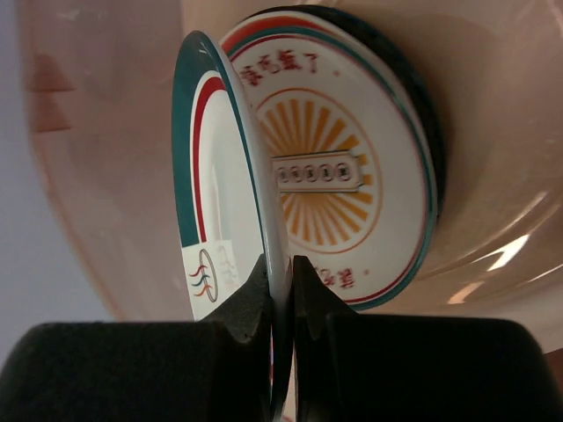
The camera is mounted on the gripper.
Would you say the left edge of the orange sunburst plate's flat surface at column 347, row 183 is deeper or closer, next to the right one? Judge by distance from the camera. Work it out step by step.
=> Normal (right, down, forward): x=-0.67, y=0.38, z=-0.64
Result: deeper
